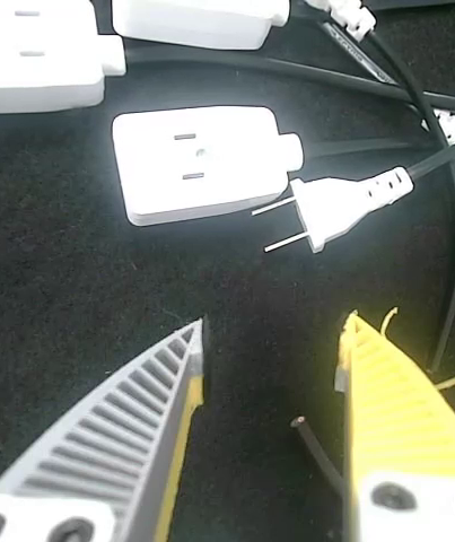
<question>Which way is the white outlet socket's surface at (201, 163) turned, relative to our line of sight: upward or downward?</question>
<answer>Upward</answer>
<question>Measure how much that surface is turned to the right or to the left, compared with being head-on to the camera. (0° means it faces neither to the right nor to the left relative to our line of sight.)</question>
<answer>To the right by 7 degrees</answer>
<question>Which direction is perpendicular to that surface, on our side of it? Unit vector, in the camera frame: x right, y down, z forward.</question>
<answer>[0.17, -0.12, -0.98]</answer>
